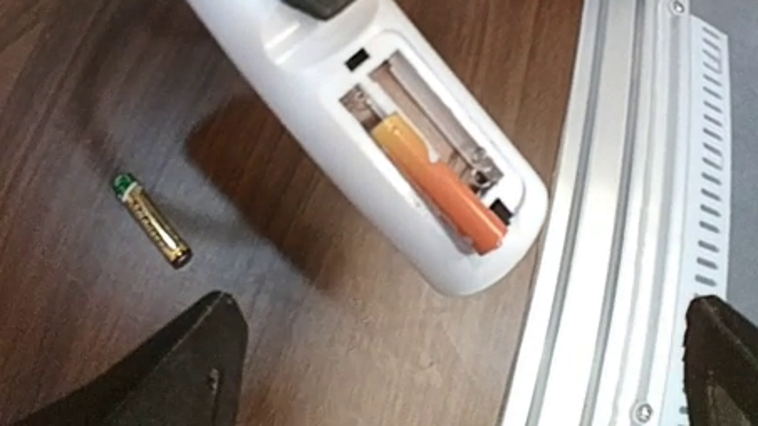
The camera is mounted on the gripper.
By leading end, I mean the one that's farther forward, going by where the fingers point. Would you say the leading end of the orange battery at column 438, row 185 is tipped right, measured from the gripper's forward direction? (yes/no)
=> No
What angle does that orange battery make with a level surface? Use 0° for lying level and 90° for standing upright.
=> 1 deg
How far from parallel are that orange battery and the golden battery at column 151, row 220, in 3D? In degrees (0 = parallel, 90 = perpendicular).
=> 3 deg
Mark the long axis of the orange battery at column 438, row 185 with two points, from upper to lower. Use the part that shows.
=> column 379, row 122 and column 499, row 246
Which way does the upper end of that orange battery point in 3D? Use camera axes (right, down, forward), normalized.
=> x=-0.68, y=-0.73, z=0.02
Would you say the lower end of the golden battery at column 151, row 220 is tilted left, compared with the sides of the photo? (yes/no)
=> No
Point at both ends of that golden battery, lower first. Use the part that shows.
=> column 186, row 263 and column 117, row 176
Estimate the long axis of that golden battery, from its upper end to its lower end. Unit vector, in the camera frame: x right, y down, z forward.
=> x=0.70, y=0.72, z=0.03
